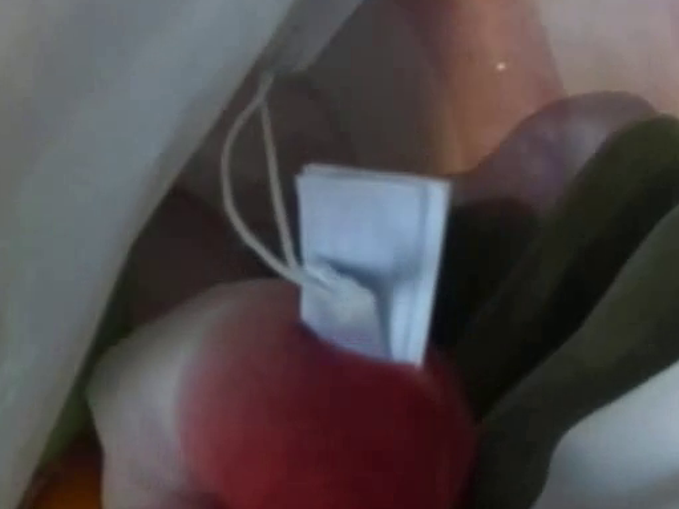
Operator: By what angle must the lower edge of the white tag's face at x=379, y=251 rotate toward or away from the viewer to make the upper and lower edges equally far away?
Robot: Turn it 14 deg toward the viewer.
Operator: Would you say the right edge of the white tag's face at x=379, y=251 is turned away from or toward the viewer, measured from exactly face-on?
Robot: Toward the viewer.
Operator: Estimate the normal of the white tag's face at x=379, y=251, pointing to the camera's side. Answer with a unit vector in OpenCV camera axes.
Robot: (-0.35, 0.23, -0.91)
